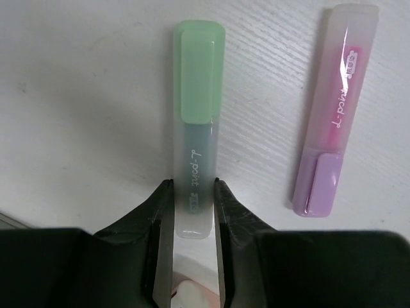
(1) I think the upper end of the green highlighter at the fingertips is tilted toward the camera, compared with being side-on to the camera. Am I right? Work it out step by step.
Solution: Ends: upper (202, 20); lower (193, 238)
Axis, lower to upper (right, down, forward): x=0.05, y=-0.91, z=-0.41
Result: Yes.
